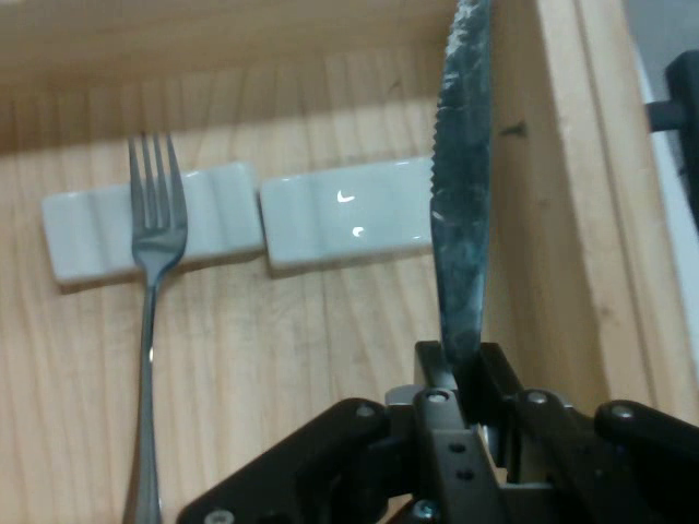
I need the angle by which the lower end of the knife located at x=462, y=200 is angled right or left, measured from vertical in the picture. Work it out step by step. Ends: lower x=459, y=388; upper x=467, y=0
Result: 1 degree left
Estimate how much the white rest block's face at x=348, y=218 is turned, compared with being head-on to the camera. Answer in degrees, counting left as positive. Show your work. Normal (right, down, forward): (-0.01, 0.01, -1.00)
Result: 1
